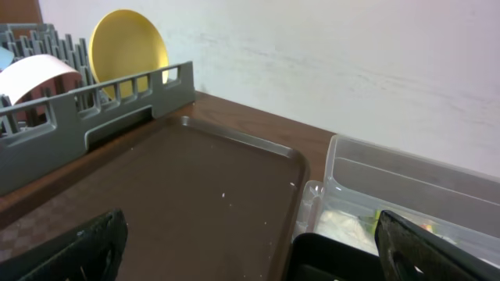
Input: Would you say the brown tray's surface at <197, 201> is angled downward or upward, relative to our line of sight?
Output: up
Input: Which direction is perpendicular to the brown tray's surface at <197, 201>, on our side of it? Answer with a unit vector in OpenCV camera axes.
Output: x=0.16, y=-0.86, z=-0.49
